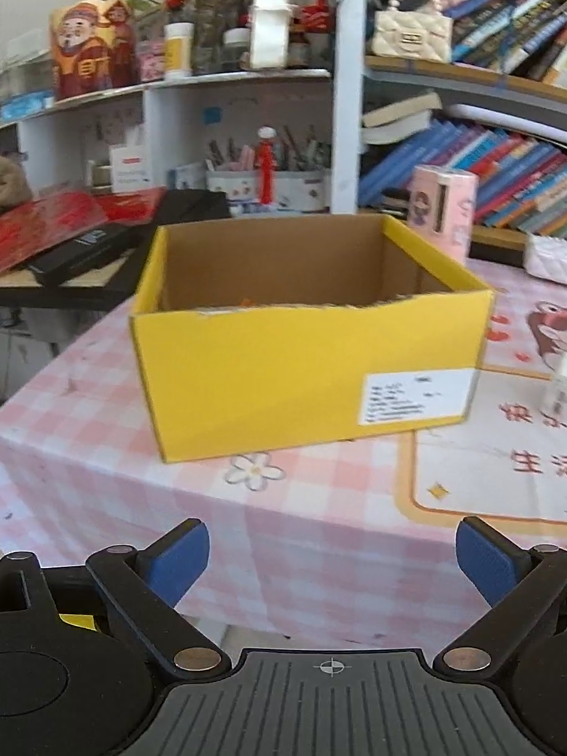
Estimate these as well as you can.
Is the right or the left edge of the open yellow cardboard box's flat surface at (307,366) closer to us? Left
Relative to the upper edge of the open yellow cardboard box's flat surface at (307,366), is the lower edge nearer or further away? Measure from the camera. Further away
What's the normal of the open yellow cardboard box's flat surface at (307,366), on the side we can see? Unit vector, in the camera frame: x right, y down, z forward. [0.17, 0.55, -0.82]
